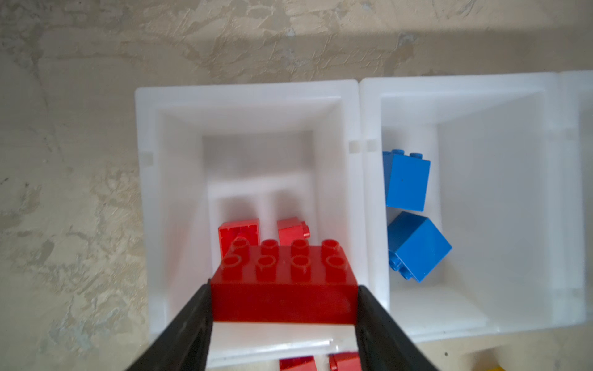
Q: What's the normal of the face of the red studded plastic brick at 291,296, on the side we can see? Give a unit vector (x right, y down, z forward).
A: (0.01, 0.12, -0.99)
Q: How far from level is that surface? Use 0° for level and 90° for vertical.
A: 7 degrees.
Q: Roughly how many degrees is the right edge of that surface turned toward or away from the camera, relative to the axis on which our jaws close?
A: 3 degrees toward the camera.
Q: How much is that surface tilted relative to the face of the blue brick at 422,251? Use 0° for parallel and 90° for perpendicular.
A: 8 degrees.
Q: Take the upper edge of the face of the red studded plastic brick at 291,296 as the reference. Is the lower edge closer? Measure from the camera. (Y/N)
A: N
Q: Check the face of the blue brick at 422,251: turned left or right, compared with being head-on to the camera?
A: Right.
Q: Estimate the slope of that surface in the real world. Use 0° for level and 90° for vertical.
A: 1 degree.
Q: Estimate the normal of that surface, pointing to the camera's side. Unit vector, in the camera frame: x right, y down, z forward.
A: (0.12, 0.03, -0.99)
